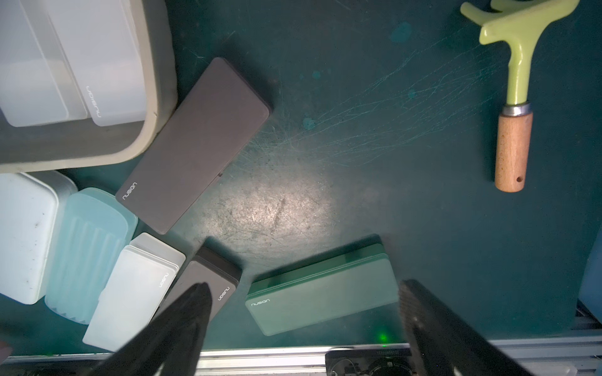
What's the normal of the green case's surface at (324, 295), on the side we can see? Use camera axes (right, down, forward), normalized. (-0.03, 0.37, -0.93)
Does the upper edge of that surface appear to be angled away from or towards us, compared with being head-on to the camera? towards
